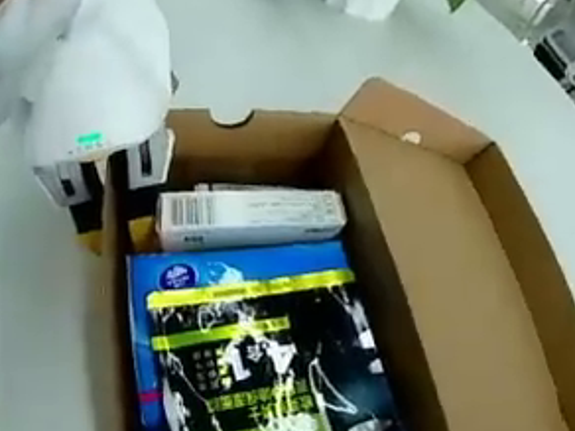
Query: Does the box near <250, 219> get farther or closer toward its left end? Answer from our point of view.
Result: closer
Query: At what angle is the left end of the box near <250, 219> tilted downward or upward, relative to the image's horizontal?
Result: downward by 3°
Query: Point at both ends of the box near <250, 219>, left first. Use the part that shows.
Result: <156, 225> and <345, 215>
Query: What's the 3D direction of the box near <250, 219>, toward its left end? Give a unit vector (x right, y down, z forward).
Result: (-0.96, 0.04, -0.27)
